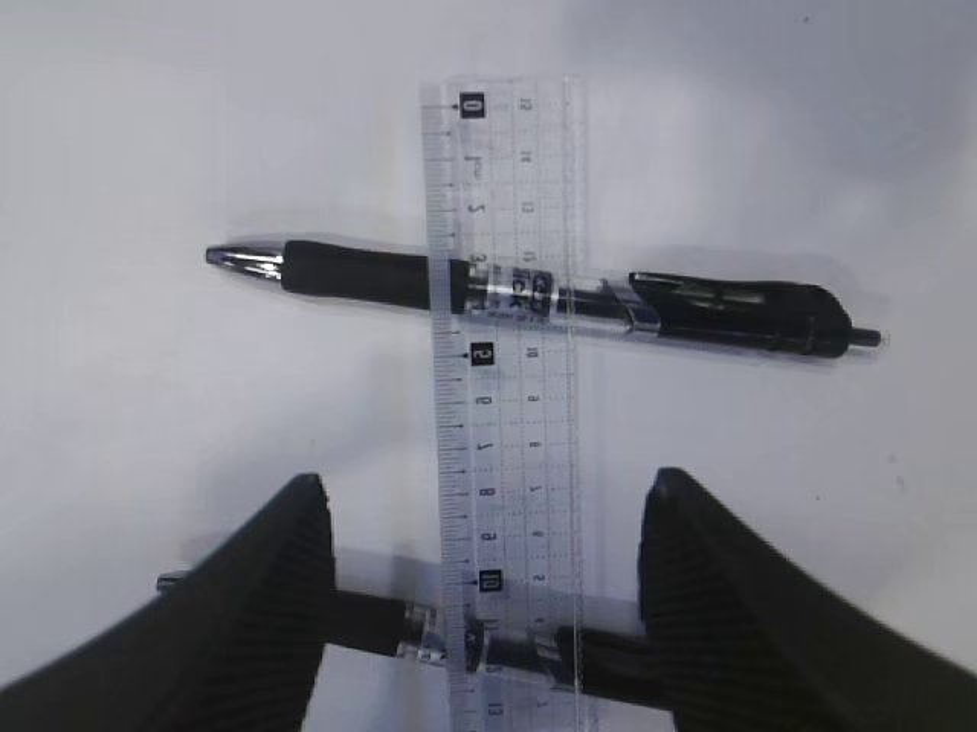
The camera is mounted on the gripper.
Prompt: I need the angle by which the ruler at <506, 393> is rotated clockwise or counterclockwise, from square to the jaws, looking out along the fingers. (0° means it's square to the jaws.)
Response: 0 degrees.

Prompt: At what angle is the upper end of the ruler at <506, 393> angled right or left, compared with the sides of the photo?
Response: 0 degrees.

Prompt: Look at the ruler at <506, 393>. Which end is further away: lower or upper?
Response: Lower.

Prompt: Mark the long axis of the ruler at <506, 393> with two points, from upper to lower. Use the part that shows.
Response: <505, 79> and <508, 731>

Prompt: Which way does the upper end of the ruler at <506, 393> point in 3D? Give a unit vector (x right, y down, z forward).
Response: x=-0.01, y=-0.98, z=-0.22

